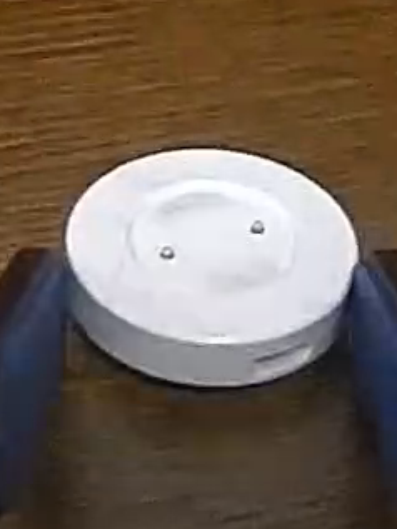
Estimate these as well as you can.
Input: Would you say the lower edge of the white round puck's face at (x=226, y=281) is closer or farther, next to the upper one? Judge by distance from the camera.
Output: closer
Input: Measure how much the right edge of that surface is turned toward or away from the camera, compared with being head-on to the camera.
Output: 0 degrees
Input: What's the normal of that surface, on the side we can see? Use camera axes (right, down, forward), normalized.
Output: (-0.01, -0.56, -0.83)
